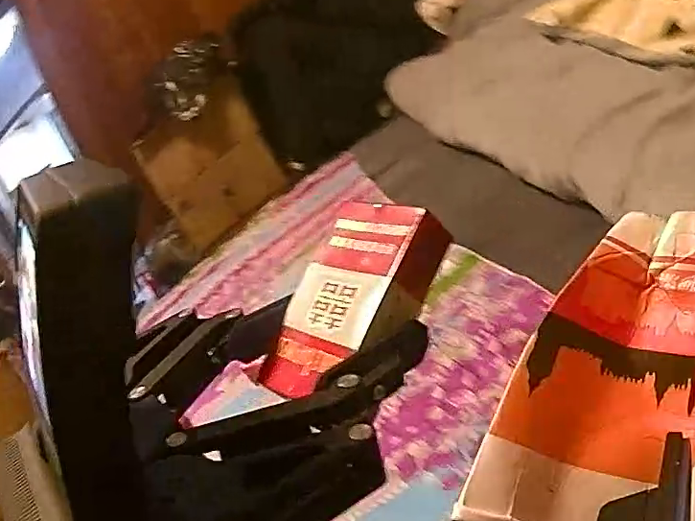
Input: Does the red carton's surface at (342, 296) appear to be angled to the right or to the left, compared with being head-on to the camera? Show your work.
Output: Normal (right, down, forward): x=-0.63, y=-0.50, z=-0.59
Result: to the left
